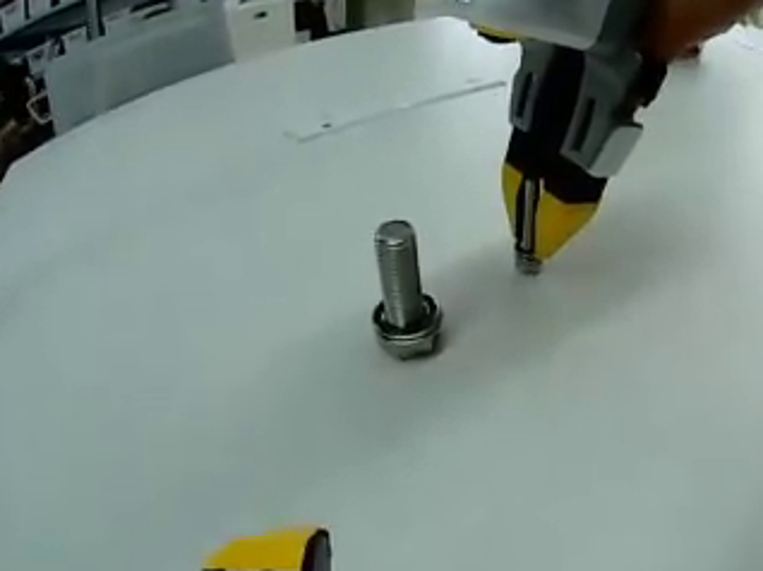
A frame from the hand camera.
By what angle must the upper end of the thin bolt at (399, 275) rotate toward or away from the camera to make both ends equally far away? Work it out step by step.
Ends: upper (393, 221); lower (406, 329)
Axis, lower to upper (right, down, forward): [-0.13, -0.83, -0.54]
Result: turn it away from the camera by 32°

